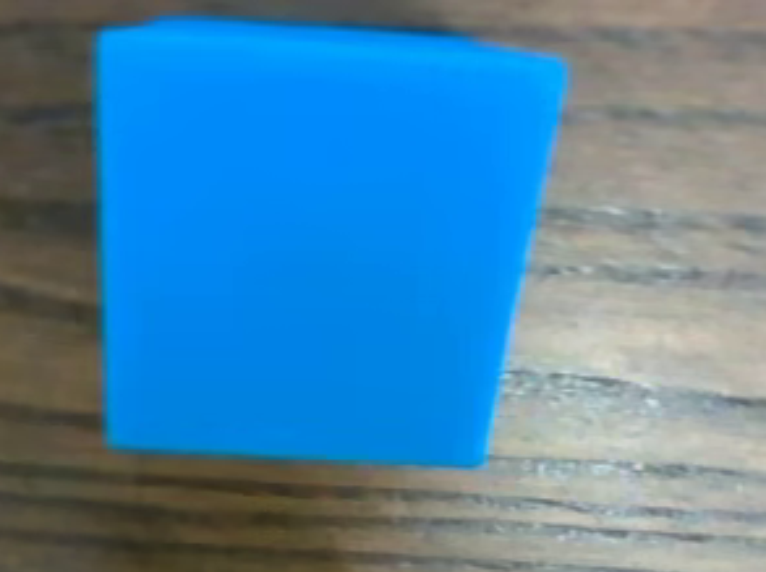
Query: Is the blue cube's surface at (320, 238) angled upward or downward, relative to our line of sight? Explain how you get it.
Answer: Normal (right, down, forward): [0.09, 0.27, -0.96]
Result: Downward
